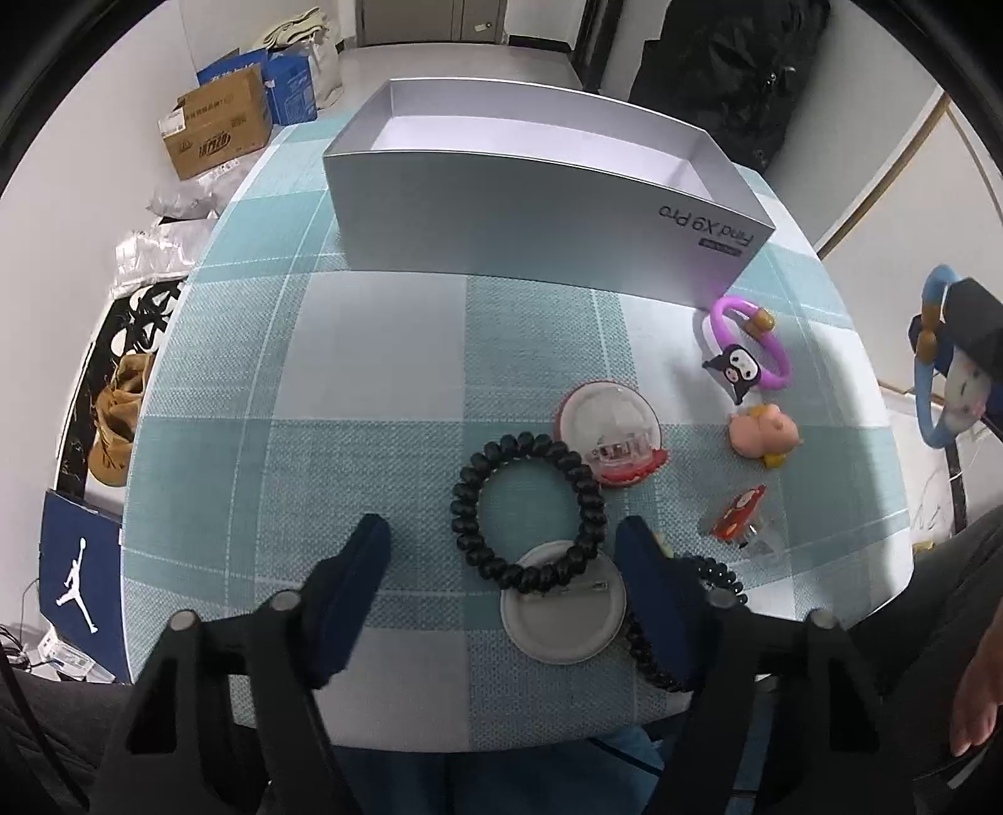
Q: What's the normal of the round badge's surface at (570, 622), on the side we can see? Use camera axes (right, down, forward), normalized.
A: x=0.10, y=-0.44, z=-0.89
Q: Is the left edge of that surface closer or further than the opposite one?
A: Closer.
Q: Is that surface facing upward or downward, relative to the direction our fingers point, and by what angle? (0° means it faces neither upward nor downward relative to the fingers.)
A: Up by 39°.
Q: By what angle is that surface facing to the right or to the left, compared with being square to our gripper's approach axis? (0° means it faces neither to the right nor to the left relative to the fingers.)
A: Right by 6°.
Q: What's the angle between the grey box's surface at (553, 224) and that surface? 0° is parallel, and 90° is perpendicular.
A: 88°.
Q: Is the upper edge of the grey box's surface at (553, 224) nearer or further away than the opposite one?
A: Nearer.
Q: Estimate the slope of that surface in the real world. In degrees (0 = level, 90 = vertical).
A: 90°.
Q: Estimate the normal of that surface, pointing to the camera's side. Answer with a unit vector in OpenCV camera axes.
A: x=-0.03, y=0.91, z=-0.41
